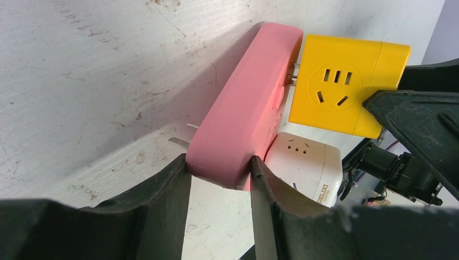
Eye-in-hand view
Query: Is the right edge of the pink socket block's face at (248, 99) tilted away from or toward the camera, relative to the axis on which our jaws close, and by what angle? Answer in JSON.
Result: {"direction": "toward", "degrees": 3}
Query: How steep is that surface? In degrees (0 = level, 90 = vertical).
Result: 70°
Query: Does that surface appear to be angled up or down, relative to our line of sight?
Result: Up
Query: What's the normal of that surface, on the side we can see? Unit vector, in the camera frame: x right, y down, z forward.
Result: [-0.05, -0.50, -0.87]
